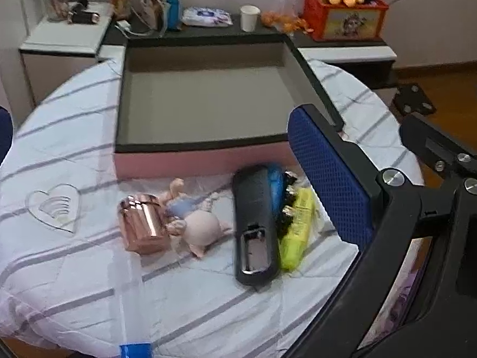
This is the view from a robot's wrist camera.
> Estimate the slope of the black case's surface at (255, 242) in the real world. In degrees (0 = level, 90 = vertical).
23°.
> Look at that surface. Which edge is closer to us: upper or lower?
Lower.
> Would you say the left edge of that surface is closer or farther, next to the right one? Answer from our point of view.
Farther.
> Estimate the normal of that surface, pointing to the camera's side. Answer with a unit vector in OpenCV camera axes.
[-0.25, -0.59, -0.77]
